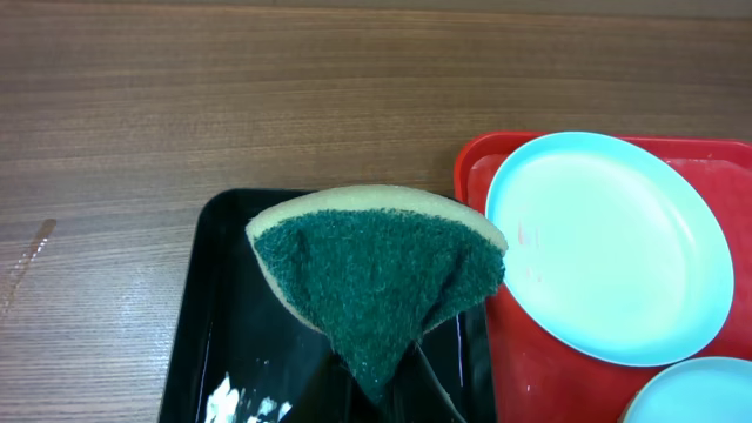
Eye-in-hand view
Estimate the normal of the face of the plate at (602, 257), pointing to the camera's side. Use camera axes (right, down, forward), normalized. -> (0.04, -0.40, -0.92)
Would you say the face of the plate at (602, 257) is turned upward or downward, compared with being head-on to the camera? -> up
